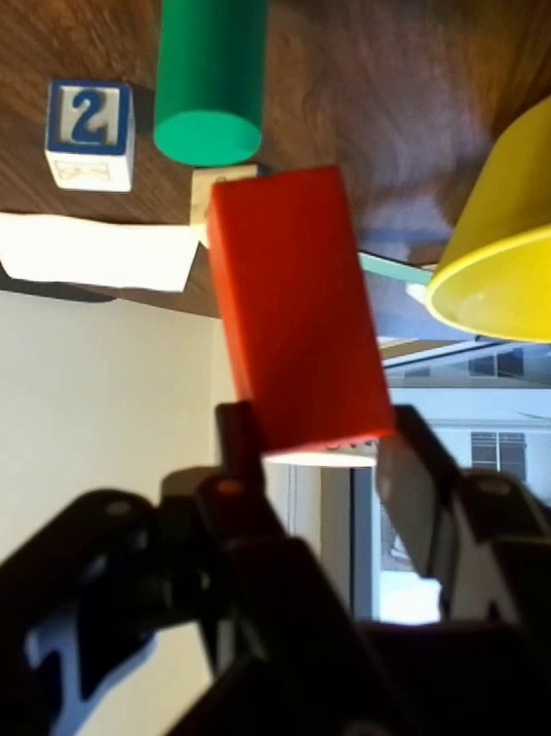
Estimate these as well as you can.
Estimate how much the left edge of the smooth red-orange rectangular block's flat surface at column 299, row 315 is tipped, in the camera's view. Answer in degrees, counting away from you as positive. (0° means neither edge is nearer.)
-10
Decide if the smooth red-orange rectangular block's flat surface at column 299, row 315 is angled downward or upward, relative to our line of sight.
Upward
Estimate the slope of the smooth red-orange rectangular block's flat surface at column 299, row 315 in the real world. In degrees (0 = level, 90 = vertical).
90 degrees
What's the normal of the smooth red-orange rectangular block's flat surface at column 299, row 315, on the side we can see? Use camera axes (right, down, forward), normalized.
x=0.14, y=-0.19, z=-0.97
